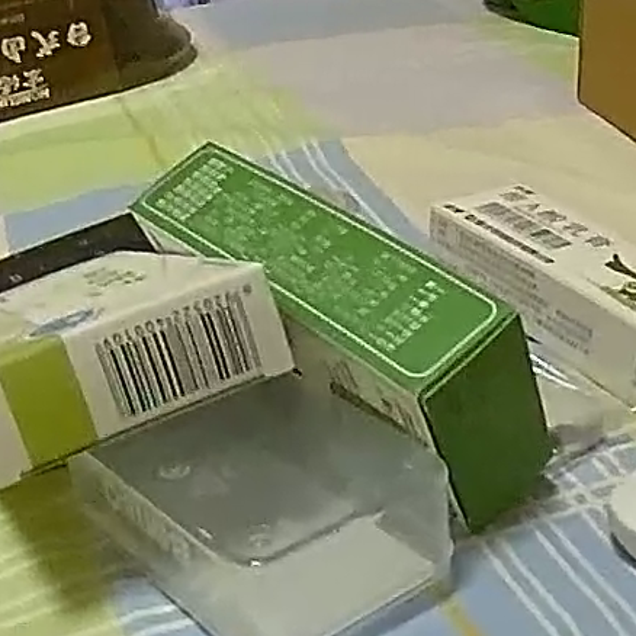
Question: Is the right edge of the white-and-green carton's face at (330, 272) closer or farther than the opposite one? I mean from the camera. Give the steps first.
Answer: Normal (right, down, forward): (-0.30, -0.65, -0.70)
Result: closer

